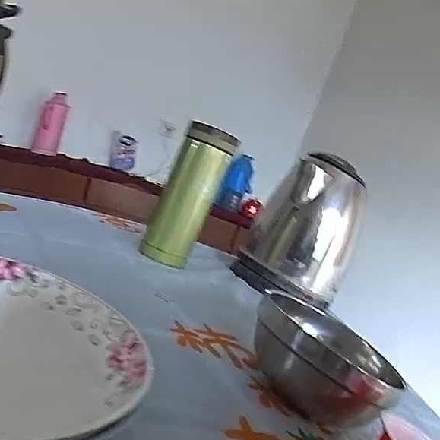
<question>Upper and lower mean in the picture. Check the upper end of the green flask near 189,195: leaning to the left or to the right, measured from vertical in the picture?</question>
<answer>To the right</answer>
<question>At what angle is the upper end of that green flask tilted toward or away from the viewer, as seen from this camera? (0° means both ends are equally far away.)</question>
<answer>0°</answer>
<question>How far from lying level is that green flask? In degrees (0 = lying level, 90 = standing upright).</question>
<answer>87°</answer>
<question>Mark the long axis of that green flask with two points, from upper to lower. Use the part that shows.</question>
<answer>217,128 and 160,264</answer>
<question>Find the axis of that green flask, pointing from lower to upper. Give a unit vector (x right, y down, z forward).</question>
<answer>x=0.41, y=-0.91, z=-0.03</answer>
